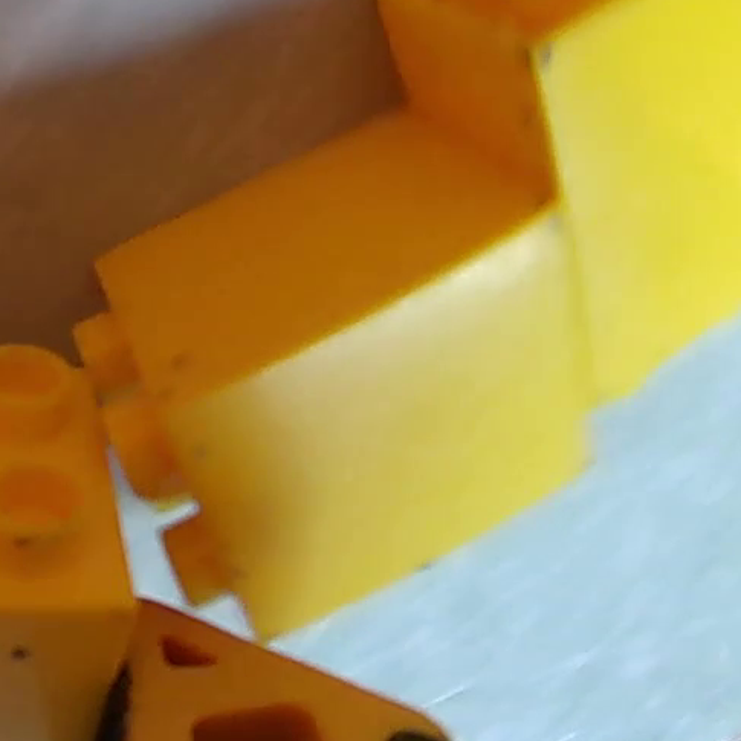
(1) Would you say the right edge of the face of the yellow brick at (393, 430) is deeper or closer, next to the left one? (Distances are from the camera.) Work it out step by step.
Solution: Normal (right, down, forward): (0.39, 0.46, -0.80)
Result: Deeper.
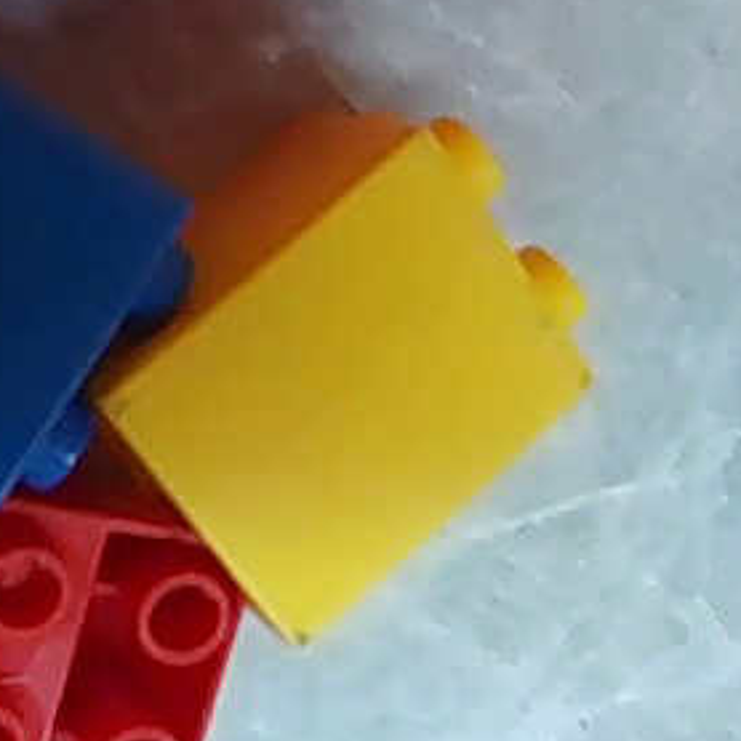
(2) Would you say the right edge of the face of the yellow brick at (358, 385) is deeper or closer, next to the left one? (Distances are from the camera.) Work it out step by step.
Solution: Normal (right, down, forward): (0.39, 0.20, -0.90)
Result: Deeper.
